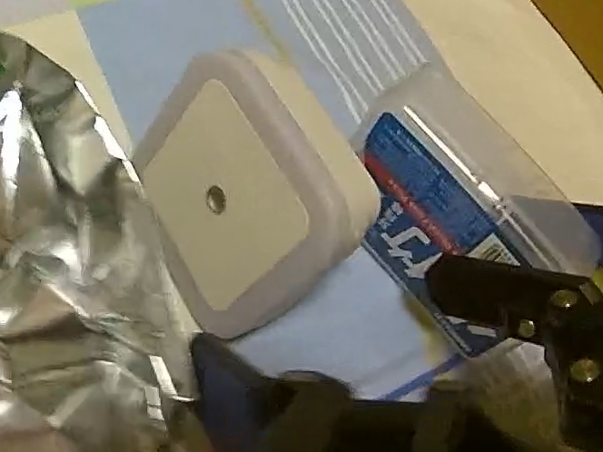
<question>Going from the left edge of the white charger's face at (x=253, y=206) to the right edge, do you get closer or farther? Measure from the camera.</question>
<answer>closer</answer>
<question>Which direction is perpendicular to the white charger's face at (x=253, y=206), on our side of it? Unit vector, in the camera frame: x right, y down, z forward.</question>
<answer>x=-0.61, y=0.20, z=-0.77</answer>
